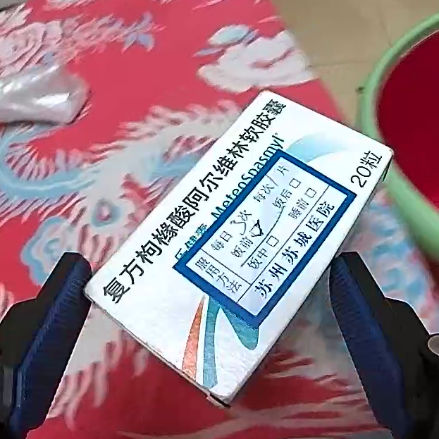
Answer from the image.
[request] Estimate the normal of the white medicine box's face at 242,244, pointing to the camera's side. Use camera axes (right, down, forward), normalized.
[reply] [-0.07, -0.47, -0.88]
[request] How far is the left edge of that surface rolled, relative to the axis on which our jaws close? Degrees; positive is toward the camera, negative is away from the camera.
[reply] -5
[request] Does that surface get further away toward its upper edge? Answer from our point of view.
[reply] Yes.
